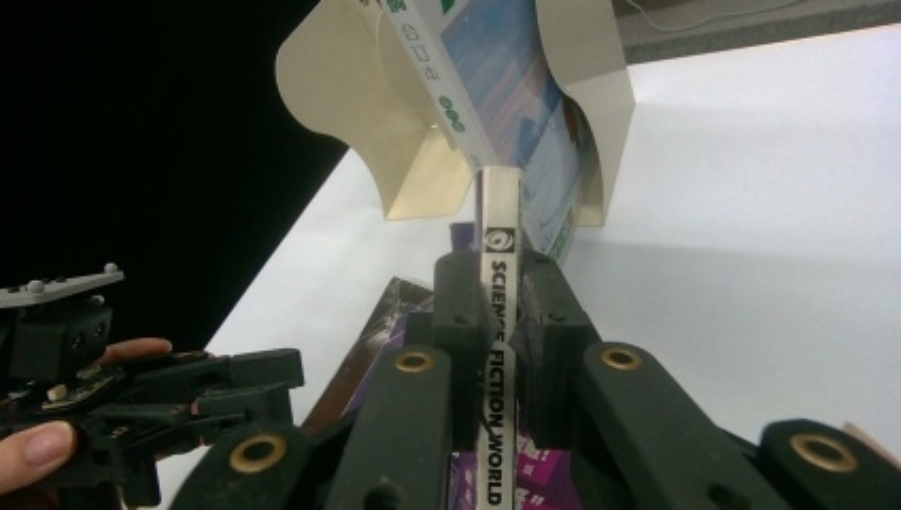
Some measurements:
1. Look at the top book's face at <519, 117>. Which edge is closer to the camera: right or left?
The left edge.
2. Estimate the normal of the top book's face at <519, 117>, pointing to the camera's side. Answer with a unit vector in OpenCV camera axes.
[0.79, 0.17, -0.58]
